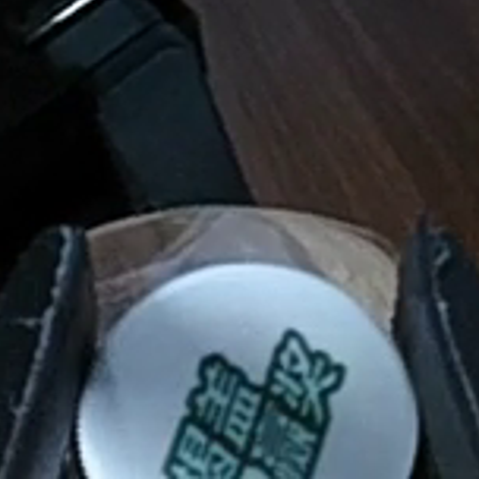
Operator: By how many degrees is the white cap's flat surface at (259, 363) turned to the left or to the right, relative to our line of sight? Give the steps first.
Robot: Normal (right, down, forward): x=0.06, y=-0.16, z=-0.99
Result: Right by 5 degrees
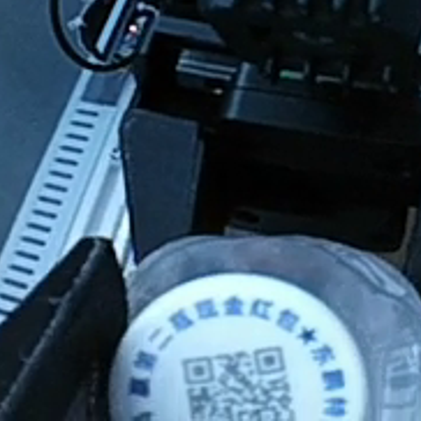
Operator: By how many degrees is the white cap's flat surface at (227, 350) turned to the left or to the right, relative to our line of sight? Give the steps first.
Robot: Normal (right, down, forward): x=-0.23, y=-0.13, z=-0.97
Result: Left by 12 degrees
